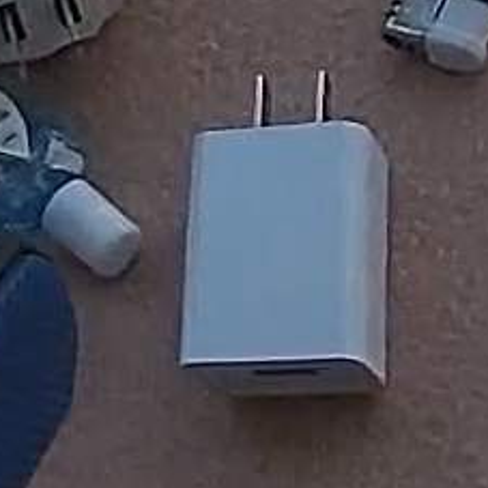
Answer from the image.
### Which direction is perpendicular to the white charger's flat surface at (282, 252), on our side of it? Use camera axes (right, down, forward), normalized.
(-0.31, -0.40, -0.87)

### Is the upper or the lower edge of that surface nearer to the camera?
Lower

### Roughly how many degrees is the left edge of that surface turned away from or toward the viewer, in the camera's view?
Away by 18°

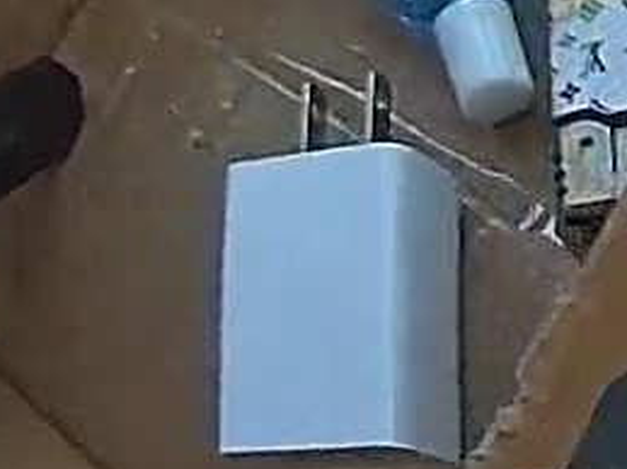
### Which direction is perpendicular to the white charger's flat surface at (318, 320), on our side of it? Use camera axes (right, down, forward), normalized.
(-0.49, -0.31, -0.81)

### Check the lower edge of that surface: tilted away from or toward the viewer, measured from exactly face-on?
Toward

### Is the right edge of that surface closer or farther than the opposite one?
Closer

